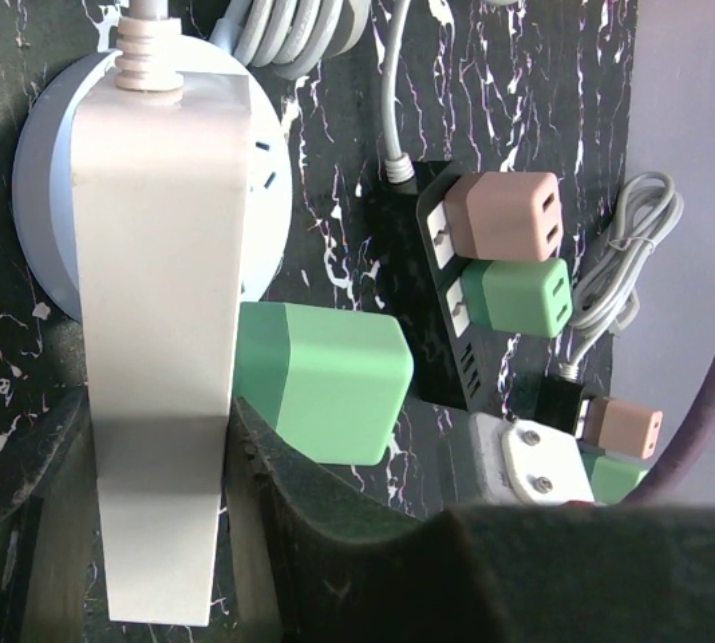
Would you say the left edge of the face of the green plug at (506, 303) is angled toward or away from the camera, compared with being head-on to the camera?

Away.

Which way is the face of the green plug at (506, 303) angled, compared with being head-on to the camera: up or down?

Down.

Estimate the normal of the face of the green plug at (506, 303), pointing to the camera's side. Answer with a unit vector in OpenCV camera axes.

[-0.56, 0.61, -0.57]

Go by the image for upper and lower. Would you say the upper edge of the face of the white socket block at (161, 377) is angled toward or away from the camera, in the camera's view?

Toward.

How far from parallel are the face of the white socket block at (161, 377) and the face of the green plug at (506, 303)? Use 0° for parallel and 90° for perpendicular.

48 deg.

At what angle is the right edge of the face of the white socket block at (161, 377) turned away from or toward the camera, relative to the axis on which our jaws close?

1 deg toward.

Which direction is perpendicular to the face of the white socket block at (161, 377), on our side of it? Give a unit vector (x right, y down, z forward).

[0.23, 0.57, -0.79]

